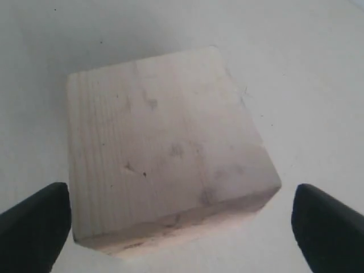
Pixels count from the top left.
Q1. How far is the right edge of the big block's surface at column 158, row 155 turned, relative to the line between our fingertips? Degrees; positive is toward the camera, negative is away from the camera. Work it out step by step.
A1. Normal (right, down, forward): (-0.06, -0.45, -0.89)
Line between the fingertips: (1.00, 0.02, 0.02)
Result: 5

